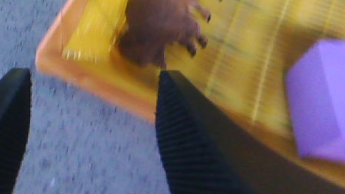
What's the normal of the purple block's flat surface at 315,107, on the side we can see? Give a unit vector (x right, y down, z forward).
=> (-0.99, -0.05, -0.15)
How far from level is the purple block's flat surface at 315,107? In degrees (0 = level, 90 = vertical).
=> 89 degrees
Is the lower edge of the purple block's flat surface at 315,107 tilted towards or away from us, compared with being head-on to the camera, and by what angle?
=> Towards by 2 degrees
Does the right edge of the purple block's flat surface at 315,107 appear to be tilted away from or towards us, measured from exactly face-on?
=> Towards
